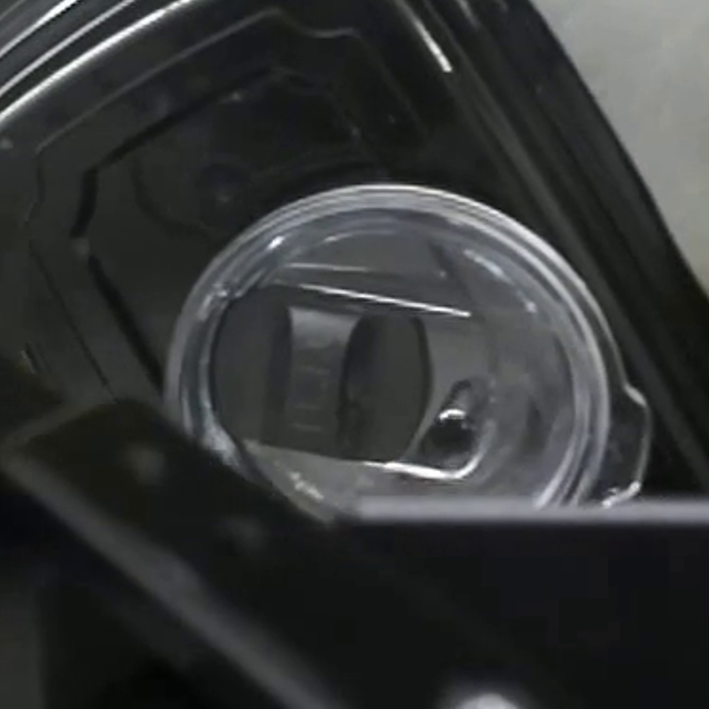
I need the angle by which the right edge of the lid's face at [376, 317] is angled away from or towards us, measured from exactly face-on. 6 deg towards
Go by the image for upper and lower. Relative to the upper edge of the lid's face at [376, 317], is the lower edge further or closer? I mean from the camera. further
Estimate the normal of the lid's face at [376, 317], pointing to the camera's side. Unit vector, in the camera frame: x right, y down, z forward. x=-0.12, y=0.35, z=-0.93
